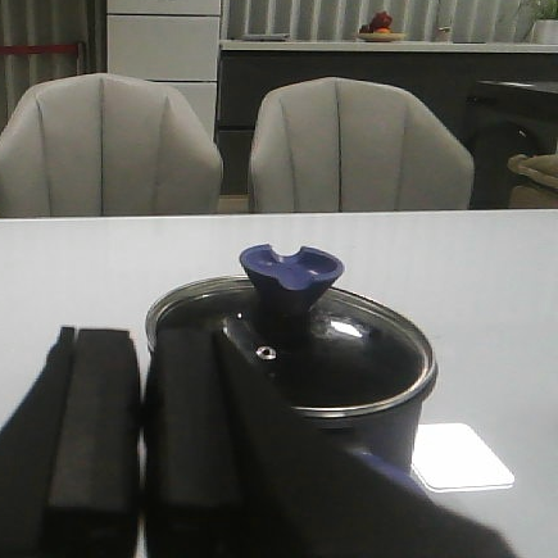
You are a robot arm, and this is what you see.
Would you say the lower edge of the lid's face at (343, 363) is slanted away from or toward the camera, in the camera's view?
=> Toward the camera
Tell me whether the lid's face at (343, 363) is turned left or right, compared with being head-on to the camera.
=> Right
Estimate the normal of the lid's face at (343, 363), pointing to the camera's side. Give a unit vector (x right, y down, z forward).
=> x=0.24, y=-0.87, z=-0.43
